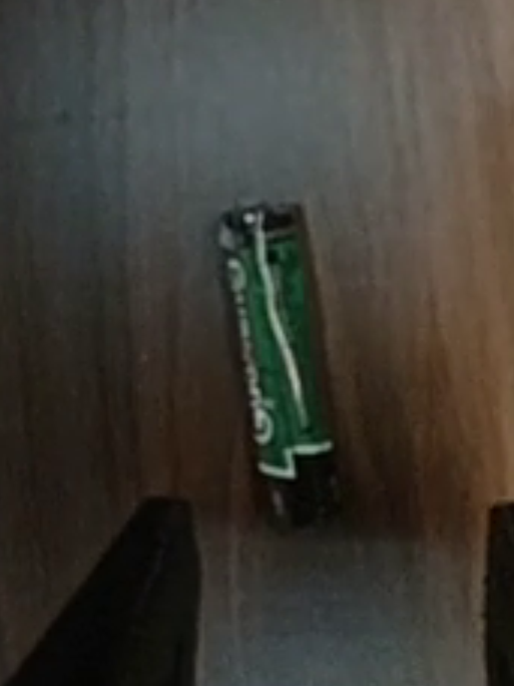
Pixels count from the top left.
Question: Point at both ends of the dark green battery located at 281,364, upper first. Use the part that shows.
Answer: 257,204 and 305,525

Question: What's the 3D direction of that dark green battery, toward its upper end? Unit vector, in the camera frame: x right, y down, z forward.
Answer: (-0.14, -0.97, -0.17)

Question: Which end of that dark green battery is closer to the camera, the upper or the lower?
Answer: The upper end.

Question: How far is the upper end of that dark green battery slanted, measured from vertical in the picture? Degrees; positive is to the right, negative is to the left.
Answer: -9

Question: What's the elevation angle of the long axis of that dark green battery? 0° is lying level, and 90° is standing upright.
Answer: 0 degrees.

